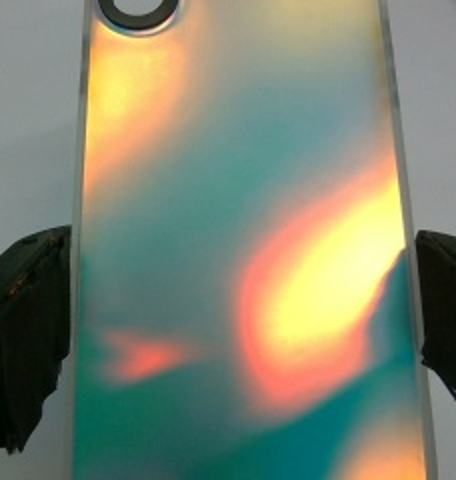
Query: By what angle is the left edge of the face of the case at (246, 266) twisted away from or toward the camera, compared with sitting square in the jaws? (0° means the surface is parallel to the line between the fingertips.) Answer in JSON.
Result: {"direction": "toward", "degrees": 3}
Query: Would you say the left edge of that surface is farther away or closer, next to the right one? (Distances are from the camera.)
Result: closer
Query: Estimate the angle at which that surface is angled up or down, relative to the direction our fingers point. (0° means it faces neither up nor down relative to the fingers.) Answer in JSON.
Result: {"direction": "up", "degrees": 25}
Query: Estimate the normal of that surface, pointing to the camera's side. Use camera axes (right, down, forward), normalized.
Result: (0.11, -0.13, -0.99)
